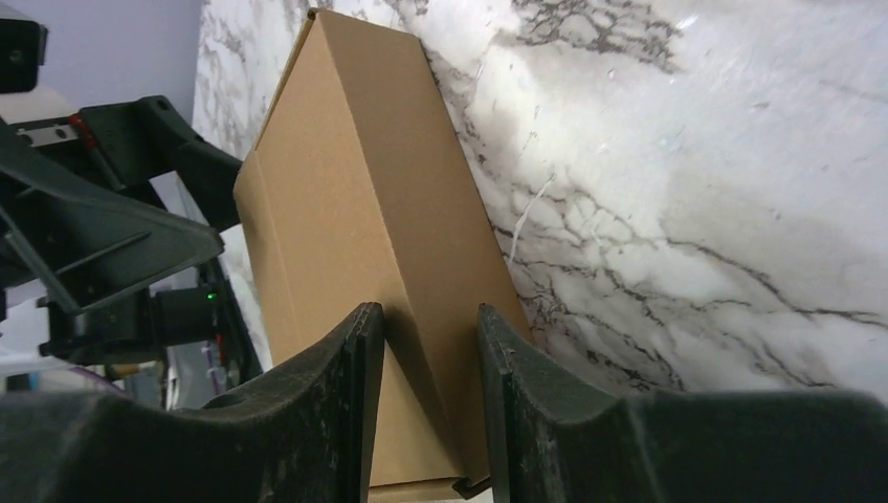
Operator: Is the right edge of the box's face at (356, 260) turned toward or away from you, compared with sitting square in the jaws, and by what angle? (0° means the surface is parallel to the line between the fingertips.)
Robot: Toward me by 50 deg.
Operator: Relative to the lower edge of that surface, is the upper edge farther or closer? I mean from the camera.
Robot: Closer.
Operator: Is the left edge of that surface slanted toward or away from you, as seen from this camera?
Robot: Away from me.
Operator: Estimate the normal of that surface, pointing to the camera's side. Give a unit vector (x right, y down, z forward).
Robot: x=-0.78, y=0.08, z=-0.62
